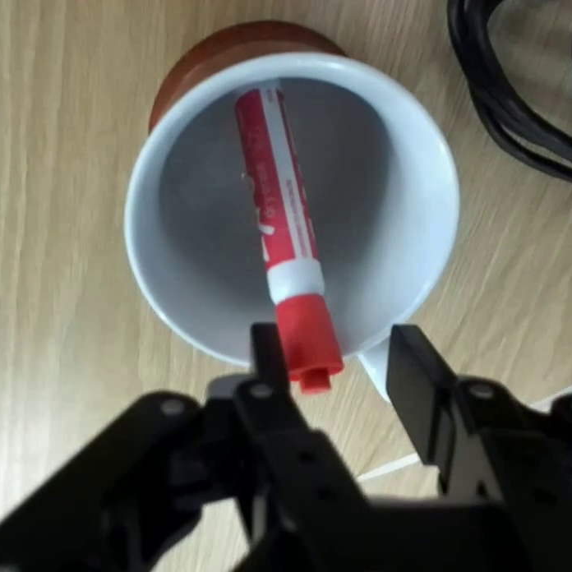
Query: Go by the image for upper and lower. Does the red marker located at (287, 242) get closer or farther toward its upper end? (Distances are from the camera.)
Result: Farther
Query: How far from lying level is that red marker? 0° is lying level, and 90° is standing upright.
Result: 49°
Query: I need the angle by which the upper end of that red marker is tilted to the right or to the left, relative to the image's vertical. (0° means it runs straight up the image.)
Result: Left by 12°
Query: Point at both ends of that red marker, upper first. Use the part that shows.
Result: (254, 88) and (319, 392)
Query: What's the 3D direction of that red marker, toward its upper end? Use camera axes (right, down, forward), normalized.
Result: (-0.19, -0.92, 0.35)
